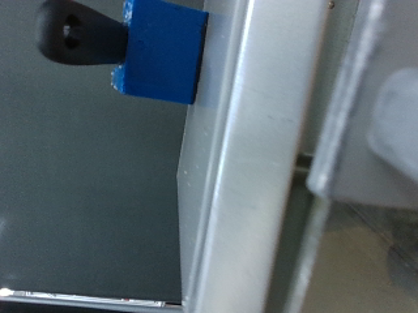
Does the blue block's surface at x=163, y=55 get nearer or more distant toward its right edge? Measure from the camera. More distant.
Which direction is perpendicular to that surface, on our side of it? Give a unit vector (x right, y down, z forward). [0.32, 0.22, -0.92]
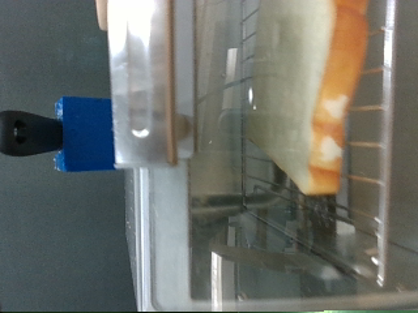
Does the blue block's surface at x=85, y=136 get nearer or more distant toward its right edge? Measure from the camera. More distant.
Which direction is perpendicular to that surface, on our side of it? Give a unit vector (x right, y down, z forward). [0.45, 0.02, -0.89]
